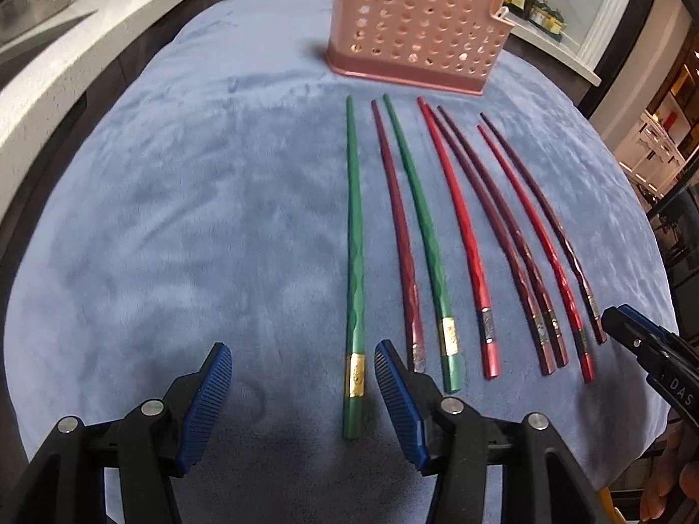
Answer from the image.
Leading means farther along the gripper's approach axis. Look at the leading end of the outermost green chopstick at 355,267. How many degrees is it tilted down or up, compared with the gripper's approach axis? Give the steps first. Ends: upper 348,96; lower 351,439
Axis, lower to upper (right, down, forward): (0.00, -0.89, 0.45)
Fingers: (-0.16, -0.26, 0.95)
Result: 49 degrees up
